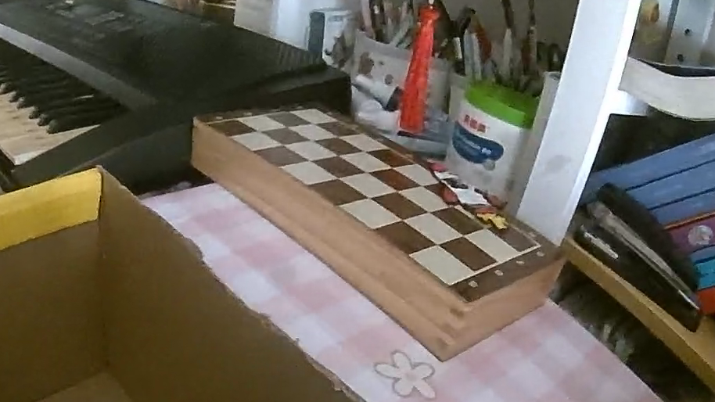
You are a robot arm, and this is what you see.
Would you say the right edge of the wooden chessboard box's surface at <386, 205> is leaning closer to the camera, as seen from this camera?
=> nope
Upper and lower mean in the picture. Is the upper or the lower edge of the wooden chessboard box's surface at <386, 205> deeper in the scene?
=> the upper edge
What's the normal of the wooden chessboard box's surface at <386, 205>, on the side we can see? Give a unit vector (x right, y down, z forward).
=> x=0.22, y=-0.87, z=-0.44
